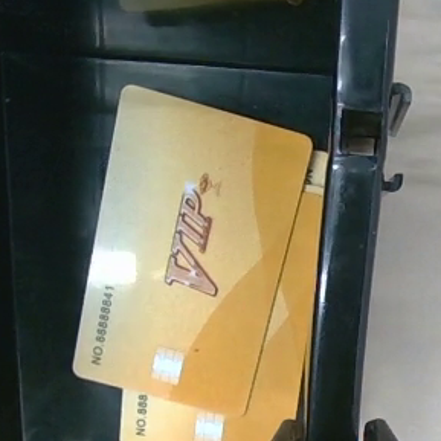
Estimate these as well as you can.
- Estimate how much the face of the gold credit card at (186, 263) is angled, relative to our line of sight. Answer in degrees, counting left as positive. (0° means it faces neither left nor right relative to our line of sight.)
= 16
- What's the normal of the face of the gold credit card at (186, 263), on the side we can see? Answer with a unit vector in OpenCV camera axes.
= (-0.22, 0.00, -0.98)
